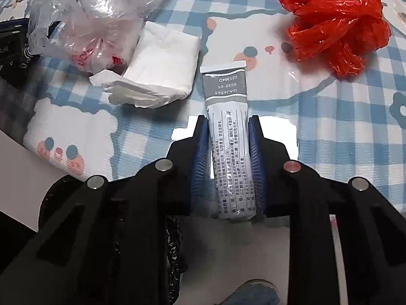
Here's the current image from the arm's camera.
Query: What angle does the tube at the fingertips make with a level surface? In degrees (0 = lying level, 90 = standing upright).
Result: 2°.
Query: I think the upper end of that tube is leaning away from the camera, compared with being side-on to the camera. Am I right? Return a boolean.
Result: True
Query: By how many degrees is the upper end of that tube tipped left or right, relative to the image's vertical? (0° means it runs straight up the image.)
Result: Left by 7°.
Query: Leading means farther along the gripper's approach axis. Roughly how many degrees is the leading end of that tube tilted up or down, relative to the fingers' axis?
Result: Up by 47°.
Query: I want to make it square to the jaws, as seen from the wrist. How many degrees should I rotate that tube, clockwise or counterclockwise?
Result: Turn it clockwise by 9°.
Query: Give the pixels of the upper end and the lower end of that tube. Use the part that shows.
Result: <220, 63> and <240, 220>
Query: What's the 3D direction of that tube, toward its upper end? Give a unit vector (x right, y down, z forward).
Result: (-0.08, -0.99, 0.13)
